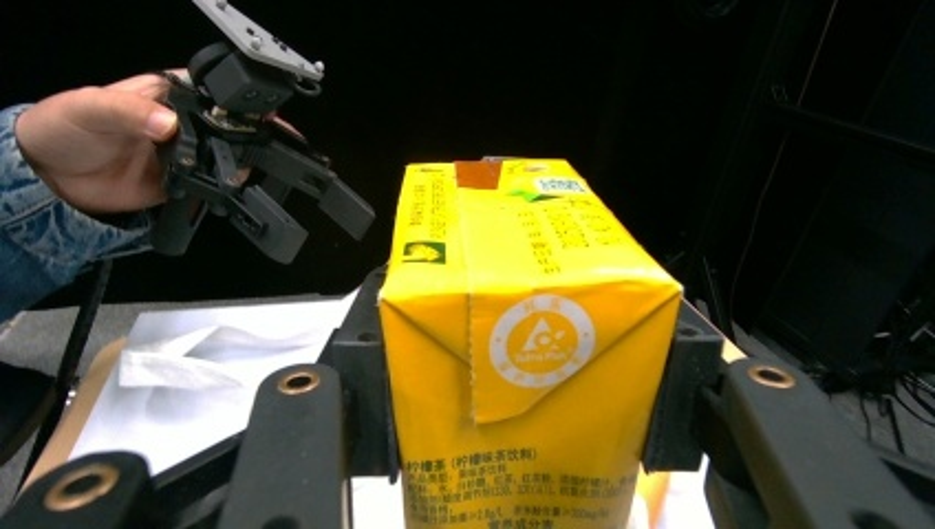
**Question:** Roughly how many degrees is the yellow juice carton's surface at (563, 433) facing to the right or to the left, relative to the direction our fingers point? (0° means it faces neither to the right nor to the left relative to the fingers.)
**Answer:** Right by 5 deg.

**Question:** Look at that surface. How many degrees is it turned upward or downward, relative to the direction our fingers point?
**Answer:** Down by 6 deg.

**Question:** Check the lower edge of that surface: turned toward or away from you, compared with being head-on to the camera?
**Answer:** Away.

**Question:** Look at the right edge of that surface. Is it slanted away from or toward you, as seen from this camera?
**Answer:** Away.

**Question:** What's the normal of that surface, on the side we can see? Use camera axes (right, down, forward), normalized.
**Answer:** x=0.10, y=0.40, z=-0.91

